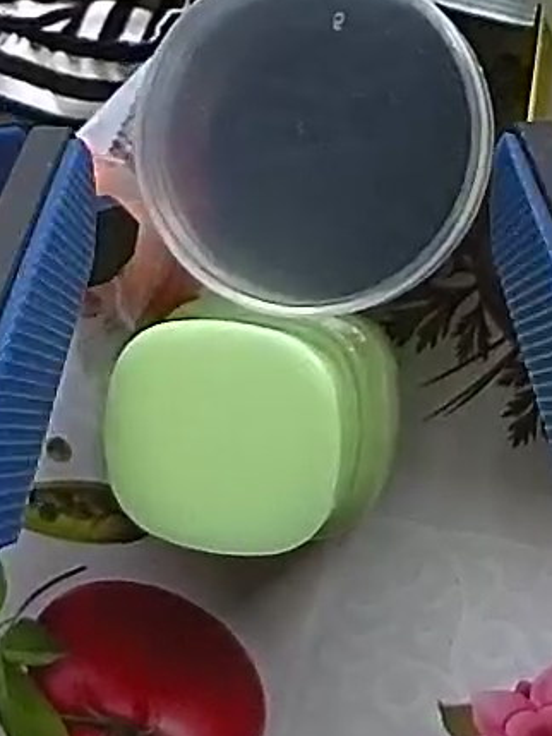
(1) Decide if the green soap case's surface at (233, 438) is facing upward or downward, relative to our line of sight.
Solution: down
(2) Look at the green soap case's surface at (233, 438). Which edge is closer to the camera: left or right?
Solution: right
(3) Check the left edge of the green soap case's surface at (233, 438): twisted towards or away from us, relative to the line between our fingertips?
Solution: away
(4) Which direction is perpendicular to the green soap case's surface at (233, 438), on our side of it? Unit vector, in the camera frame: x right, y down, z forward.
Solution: [-0.30, 0.10, -0.95]
